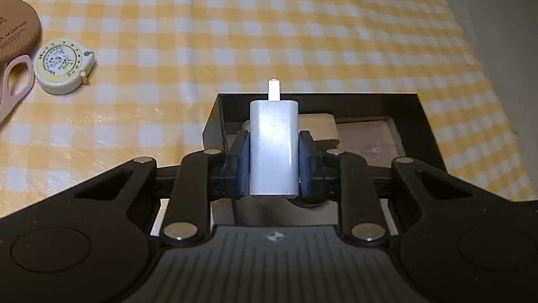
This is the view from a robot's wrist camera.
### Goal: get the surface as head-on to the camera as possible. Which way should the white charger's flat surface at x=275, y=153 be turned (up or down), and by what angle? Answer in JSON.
{"turn": "down", "degrees": 16}

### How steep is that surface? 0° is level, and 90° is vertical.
19°

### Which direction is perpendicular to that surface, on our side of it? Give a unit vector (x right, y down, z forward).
x=-0.01, y=-0.29, z=-0.96

